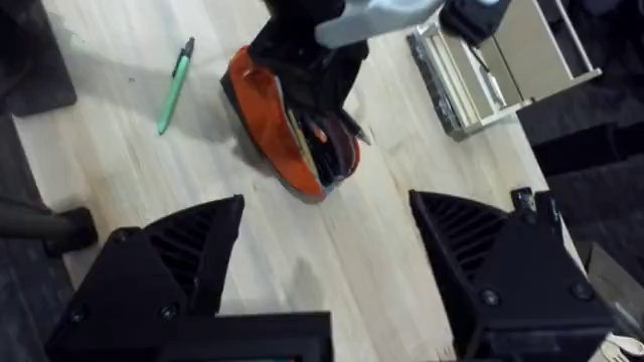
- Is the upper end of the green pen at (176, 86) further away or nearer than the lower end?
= Further away.
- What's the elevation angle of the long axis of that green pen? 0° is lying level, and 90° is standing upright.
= 1°.
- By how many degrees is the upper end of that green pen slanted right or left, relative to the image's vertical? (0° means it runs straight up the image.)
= Right by 17°.
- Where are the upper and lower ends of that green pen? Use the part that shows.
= (191, 37) and (160, 134)
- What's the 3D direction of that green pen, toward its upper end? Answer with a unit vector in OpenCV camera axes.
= x=0.17, y=-0.95, z=0.25
